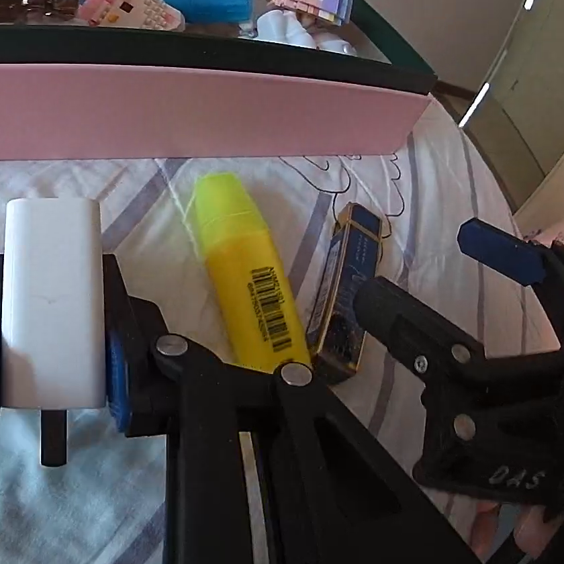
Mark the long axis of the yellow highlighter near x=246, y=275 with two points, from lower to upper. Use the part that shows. x=279, y=378 and x=207, y=174
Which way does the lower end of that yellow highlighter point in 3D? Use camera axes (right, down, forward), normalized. [0.38, 0.89, -0.24]
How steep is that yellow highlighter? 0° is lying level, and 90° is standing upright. 1 degree.
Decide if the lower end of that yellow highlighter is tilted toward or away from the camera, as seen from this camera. Toward the camera.
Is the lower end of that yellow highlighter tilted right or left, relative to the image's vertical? Right.
